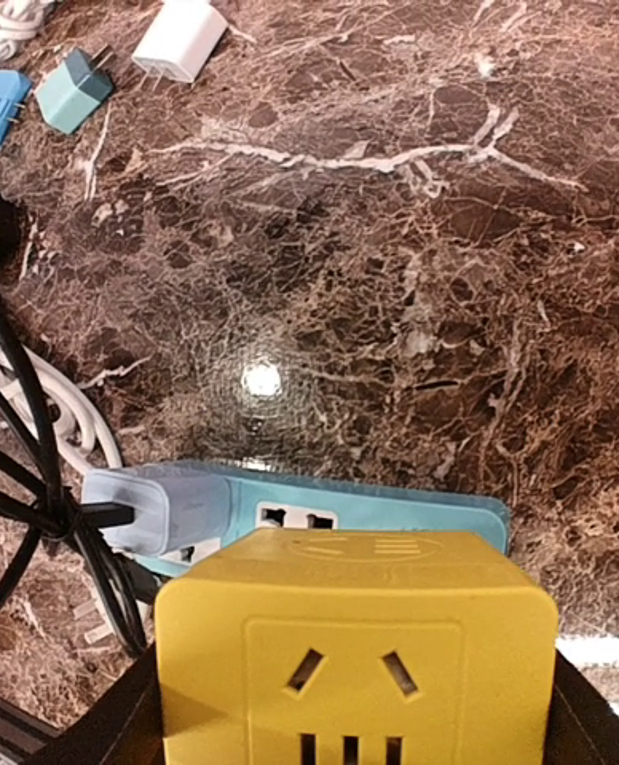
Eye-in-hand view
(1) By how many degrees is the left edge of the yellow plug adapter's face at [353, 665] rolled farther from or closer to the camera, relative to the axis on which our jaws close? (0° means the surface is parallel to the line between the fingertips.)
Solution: Farther by 2 deg.
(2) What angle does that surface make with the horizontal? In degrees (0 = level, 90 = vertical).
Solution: 17 deg.
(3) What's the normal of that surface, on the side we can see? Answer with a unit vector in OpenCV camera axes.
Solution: (-0.12, -0.15, -0.98)
